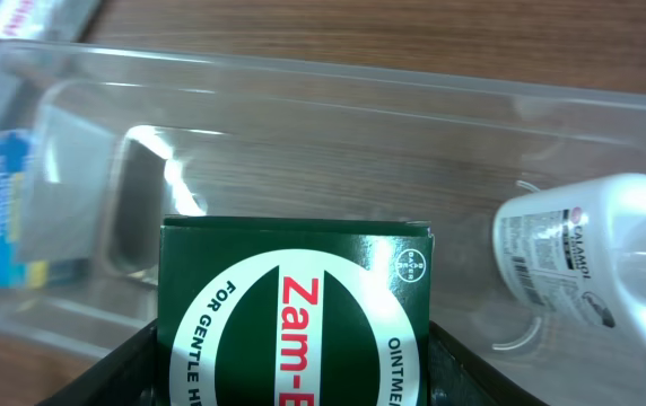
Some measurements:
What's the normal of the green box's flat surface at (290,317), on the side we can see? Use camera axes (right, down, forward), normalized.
[0.07, -0.05, -1.00]
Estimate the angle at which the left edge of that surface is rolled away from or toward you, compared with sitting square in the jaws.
1° toward
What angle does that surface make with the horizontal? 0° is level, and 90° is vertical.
11°
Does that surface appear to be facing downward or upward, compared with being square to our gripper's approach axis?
Up
